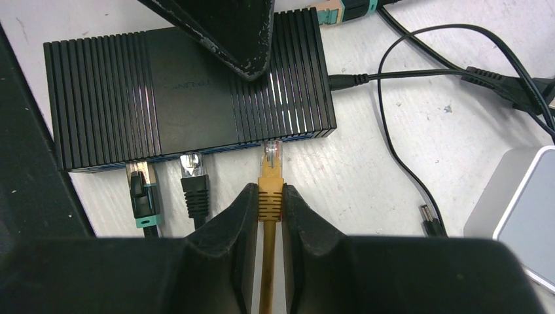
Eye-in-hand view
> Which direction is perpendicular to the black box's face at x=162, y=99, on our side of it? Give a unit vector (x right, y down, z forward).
[0.06, -0.04, -1.00]
